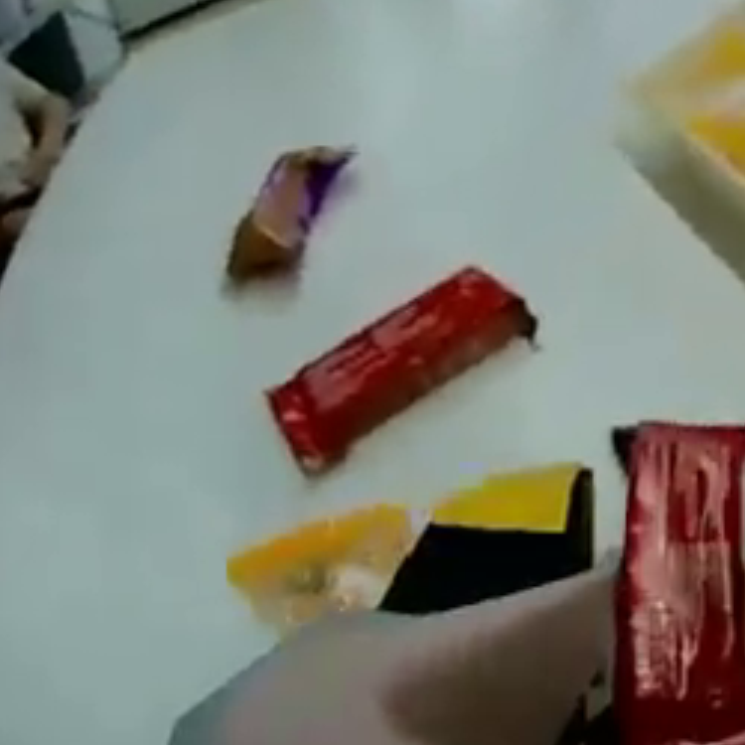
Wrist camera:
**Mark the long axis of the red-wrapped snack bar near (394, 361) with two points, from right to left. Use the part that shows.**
(511, 283) and (279, 437)

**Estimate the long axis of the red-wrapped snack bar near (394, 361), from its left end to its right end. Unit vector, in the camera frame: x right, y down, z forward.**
x=0.83, y=-0.55, z=0.00

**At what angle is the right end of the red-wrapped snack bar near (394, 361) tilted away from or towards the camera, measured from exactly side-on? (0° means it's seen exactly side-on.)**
2° away.

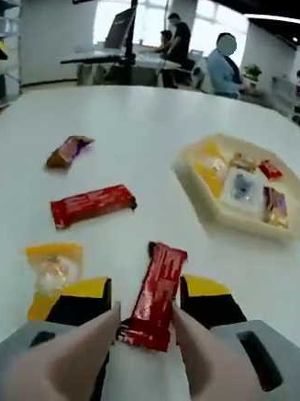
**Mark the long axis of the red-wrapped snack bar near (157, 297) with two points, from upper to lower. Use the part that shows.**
(169, 244) and (143, 347)

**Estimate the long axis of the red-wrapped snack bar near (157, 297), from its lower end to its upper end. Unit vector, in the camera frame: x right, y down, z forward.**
x=0.23, y=-0.67, z=0.71

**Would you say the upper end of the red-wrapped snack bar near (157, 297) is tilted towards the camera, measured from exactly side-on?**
No.

